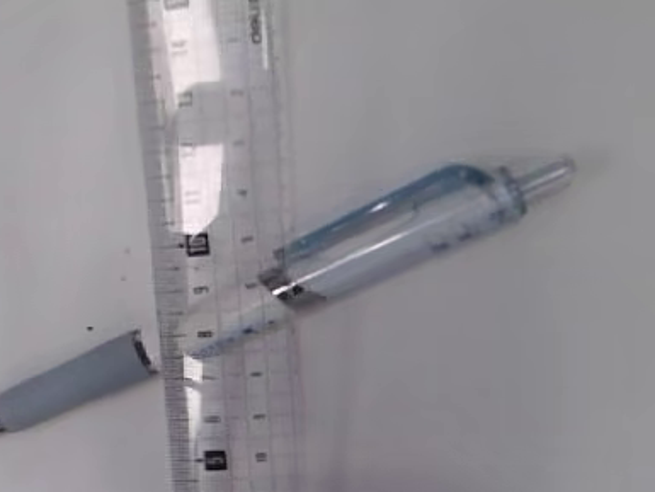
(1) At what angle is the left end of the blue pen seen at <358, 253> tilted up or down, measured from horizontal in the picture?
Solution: 26 degrees down
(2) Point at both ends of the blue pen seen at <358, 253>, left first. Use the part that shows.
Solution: <179, 341> and <567, 150>
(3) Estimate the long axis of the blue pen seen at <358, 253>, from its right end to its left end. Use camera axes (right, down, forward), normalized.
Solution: [-0.90, 0.44, 0.02]
